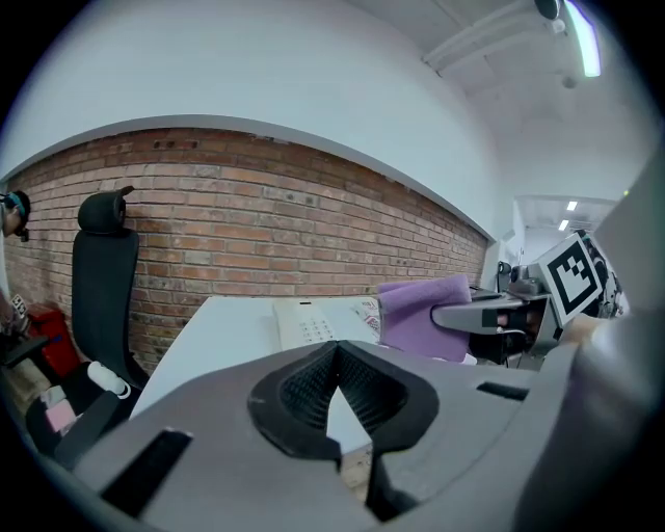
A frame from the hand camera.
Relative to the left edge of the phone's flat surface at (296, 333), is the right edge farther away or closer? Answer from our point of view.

Farther away.

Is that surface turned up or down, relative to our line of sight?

Up.

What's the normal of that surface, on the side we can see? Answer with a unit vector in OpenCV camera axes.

(0.44, -0.88, -0.20)

